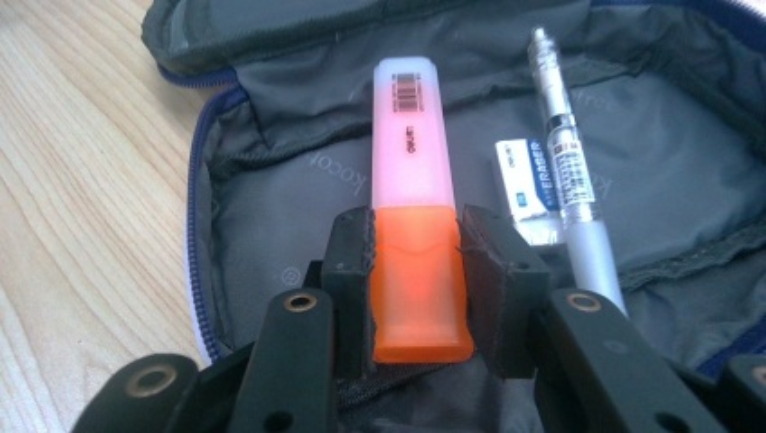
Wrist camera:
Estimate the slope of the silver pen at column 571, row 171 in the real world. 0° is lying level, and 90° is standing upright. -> 0 deg.
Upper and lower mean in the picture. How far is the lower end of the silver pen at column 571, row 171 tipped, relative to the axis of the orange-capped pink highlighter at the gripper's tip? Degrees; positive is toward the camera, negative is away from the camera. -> -2
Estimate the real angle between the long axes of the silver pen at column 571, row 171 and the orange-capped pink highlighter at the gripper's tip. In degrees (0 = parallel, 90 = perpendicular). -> 3 deg.
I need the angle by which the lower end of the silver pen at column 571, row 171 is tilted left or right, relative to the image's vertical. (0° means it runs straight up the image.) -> Right by 13 deg.
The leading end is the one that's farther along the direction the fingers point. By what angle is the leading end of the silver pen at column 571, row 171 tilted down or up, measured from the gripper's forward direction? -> Up by 47 deg.
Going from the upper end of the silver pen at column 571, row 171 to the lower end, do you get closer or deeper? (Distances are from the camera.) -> Closer.
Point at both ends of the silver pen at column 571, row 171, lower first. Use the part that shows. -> column 604, row 315 and column 536, row 28
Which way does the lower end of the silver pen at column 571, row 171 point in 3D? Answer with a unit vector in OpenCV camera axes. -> (-0.01, 0.90, -0.44)
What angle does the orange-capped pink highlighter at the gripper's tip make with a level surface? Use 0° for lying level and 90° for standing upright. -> 3 deg.
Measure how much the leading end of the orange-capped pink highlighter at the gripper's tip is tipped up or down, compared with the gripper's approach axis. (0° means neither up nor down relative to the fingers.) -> Up by 44 deg.
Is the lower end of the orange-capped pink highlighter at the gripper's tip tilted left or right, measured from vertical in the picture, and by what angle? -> Right by 3 deg.
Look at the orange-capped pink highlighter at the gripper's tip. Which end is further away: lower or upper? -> Upper.
